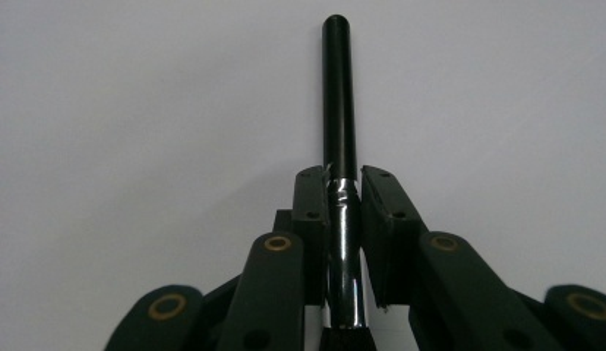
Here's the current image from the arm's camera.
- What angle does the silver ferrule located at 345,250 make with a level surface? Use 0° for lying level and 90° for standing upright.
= 2 degrees
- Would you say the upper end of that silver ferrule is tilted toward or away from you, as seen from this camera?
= Away from me
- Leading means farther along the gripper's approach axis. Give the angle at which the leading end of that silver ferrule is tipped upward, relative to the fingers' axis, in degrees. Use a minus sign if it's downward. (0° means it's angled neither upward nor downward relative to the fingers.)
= 52
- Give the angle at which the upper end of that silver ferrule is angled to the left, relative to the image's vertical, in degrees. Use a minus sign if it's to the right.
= 0
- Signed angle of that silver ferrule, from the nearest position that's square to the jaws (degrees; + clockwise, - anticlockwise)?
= 3
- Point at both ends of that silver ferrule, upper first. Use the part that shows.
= 346,179 and 344,328
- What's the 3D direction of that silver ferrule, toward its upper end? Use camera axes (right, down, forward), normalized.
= [0.05, -0.93, 0.35]
